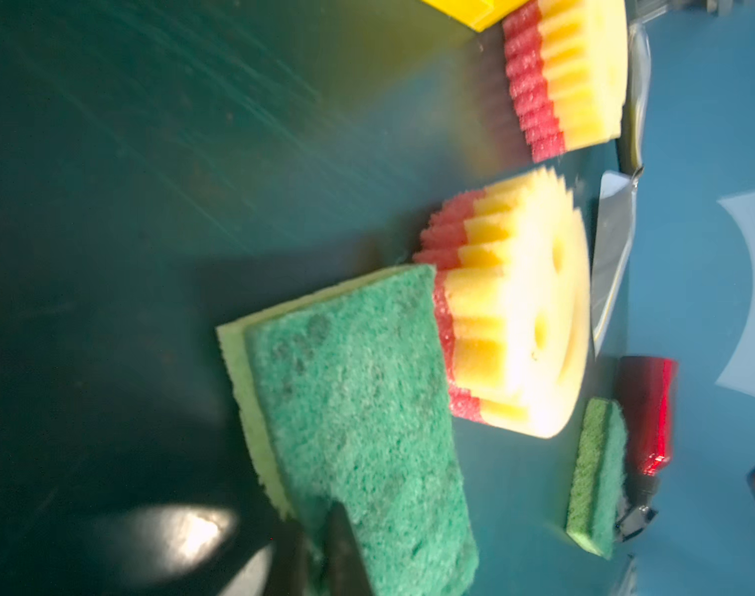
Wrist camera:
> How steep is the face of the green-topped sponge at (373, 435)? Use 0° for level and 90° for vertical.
4°.
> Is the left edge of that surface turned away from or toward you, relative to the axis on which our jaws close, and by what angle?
Toward by 35°.
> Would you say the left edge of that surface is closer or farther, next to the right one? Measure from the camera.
Closer.
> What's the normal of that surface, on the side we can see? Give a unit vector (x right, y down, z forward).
[0.72, -0.08, -0.69]
